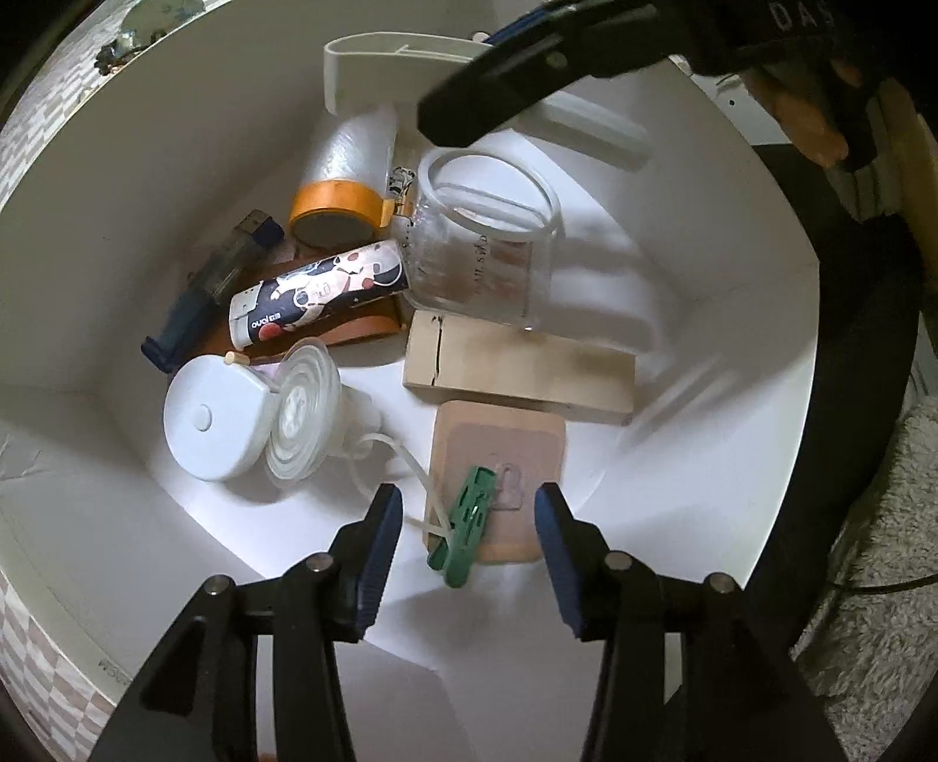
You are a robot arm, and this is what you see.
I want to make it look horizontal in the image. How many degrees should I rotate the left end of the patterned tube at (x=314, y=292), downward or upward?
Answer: Turn it up by 21 deg.
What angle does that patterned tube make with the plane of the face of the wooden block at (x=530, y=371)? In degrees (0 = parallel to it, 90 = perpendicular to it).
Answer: 8 deg.
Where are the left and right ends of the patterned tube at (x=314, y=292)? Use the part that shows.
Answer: (x=228, y=329) and (x=403, y=261)
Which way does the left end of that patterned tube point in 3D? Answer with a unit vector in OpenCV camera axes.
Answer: x=-0.93, y=0.32, z=-0.17
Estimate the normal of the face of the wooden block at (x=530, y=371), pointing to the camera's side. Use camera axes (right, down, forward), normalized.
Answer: x=0.30, y=-0.07, z=-0.95
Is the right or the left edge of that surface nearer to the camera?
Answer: Left.
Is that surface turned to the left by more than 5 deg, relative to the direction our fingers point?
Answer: No.
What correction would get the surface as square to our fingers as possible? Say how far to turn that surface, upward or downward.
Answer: Turn it down by 16 deg.
